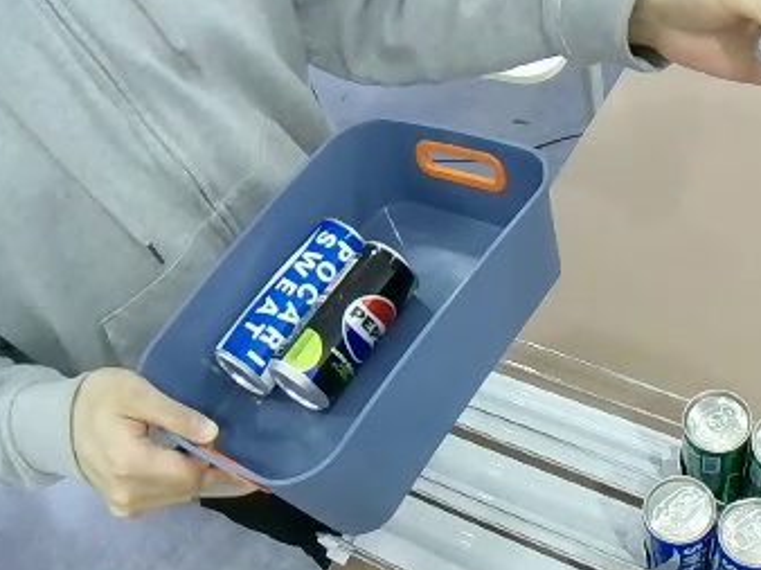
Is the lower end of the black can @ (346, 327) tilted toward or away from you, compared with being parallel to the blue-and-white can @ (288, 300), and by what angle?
away from me by 3 deg
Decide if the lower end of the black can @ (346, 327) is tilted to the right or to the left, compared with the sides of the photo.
to the left
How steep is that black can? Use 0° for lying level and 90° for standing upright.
1 deg
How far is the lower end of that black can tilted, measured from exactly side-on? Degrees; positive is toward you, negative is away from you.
18
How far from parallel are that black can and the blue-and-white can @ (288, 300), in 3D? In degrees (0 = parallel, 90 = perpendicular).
3 deg
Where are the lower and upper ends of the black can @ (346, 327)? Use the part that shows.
(293, 398) and (401, 257)
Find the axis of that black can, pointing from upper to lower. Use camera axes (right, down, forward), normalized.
[-0.58, 0.73, -0.36]
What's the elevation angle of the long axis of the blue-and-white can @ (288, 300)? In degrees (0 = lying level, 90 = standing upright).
3 deg
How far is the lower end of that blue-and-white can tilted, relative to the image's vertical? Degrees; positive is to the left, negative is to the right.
39
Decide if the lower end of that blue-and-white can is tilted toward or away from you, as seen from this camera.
toward me
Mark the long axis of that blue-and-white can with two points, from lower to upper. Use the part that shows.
(229, 377) and (350, 226)
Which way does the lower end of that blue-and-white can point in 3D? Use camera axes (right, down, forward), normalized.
[-0.56, 0.72, -0.41]
